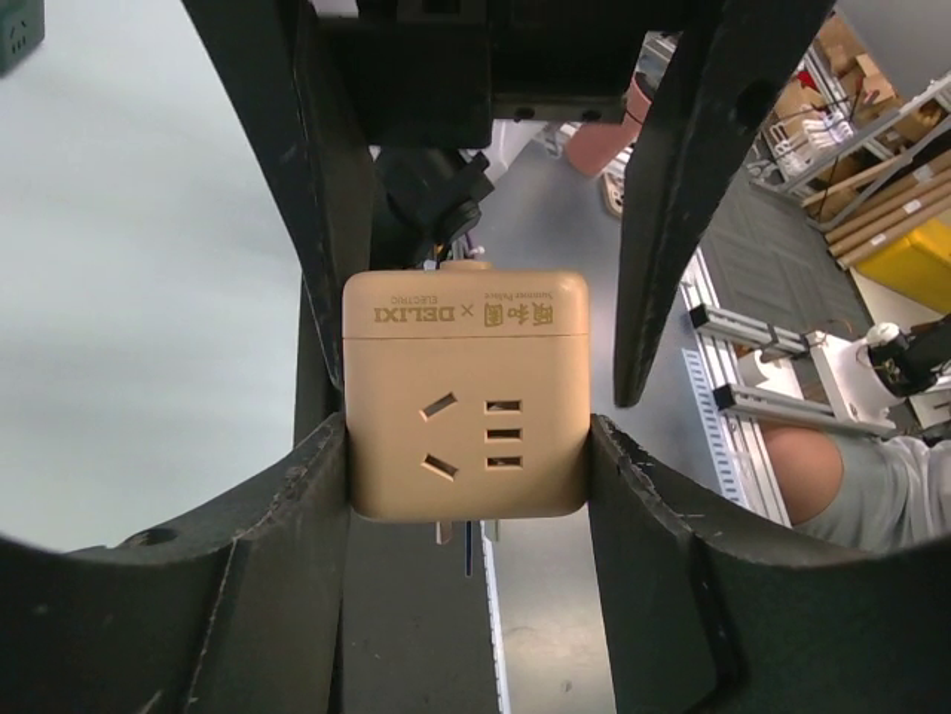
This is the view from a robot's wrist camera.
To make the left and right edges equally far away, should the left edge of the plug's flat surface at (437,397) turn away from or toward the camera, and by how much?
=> turn it 4° toward the camera
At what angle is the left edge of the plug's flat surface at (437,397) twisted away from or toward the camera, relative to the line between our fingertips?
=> 0°
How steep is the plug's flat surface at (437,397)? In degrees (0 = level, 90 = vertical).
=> 45°
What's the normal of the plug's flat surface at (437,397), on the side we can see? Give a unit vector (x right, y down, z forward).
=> (-0.01, 0.05, -1.00)
